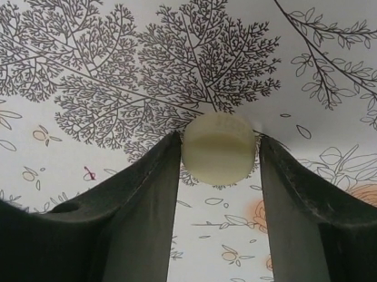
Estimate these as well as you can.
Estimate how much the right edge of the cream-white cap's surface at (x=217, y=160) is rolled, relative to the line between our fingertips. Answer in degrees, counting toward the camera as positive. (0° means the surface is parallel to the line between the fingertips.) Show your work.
Normal (right, down, forward): (-0.13, 0.58, -0.81)
Line between the fingertips: (1.00, 0.01, -0.10)
Result: 3
